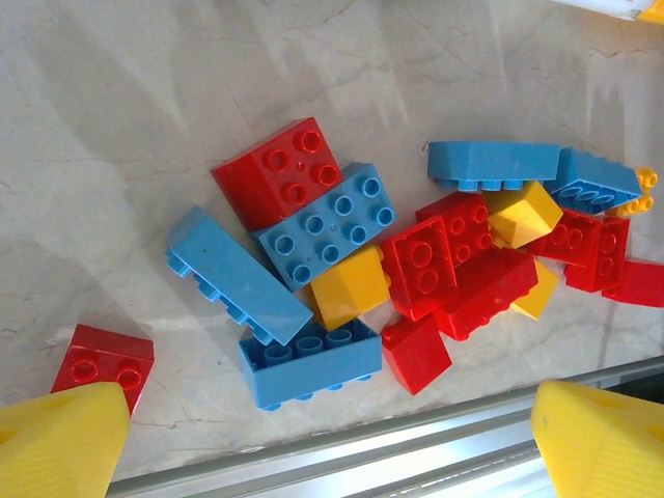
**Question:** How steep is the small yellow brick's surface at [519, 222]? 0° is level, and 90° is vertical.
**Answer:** 45 degrees

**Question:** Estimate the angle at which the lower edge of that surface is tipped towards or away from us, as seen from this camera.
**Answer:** Away by 44 degrees

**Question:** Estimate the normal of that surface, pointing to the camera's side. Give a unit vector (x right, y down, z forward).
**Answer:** (-0.13, 0.72, -0.68)

